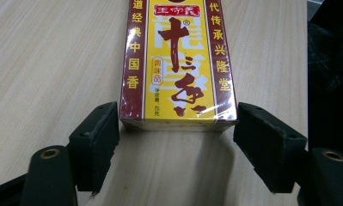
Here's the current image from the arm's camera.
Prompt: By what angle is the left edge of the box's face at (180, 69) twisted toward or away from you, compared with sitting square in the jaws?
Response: toward by 2 degrees

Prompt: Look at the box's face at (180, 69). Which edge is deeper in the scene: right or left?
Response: right

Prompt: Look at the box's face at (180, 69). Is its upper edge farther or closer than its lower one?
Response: farther

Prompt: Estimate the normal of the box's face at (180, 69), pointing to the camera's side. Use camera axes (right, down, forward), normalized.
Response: (0.09, -0.35, -0.93)

